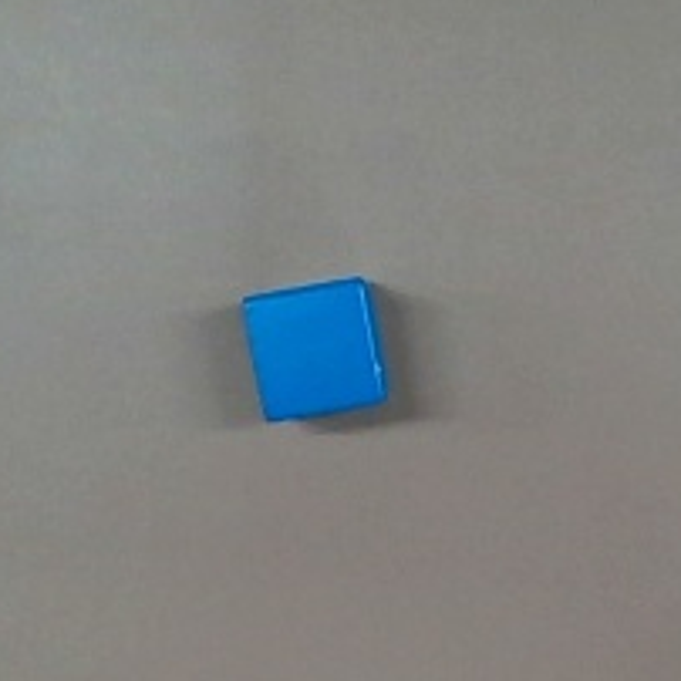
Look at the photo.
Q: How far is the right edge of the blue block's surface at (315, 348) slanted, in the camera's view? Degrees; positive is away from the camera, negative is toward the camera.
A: -6
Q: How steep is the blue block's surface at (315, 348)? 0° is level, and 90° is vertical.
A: 1°
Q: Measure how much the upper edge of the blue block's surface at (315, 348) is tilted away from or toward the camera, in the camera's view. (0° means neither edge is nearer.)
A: 0°
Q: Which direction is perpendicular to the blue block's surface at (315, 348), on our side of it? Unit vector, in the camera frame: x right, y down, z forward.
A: [-0.08, 0.00, -1.00]
